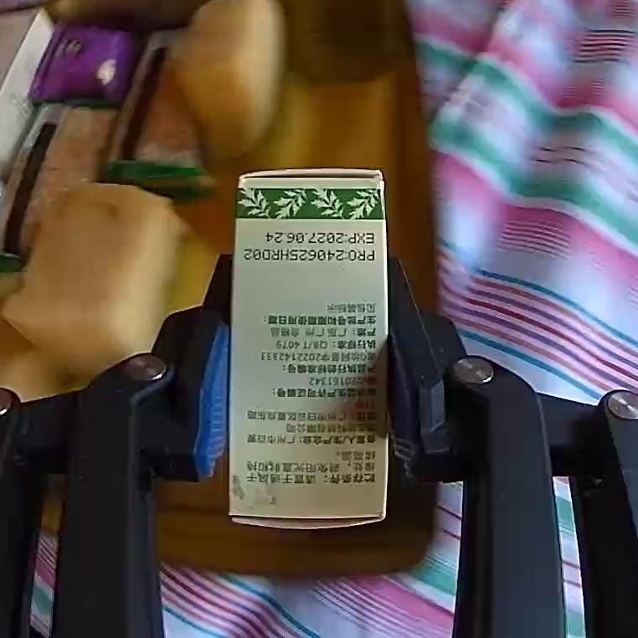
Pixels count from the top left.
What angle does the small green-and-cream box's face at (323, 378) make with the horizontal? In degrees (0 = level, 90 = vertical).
9°
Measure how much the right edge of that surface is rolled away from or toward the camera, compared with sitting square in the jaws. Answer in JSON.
{"direction": "toward", "degrees": 2}
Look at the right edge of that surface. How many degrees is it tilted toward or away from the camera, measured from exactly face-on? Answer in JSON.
{"direction": "none", "degrees": 0}
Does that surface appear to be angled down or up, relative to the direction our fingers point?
up
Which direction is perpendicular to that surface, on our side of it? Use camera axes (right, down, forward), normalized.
(-0.01, -0.11, -0.99)
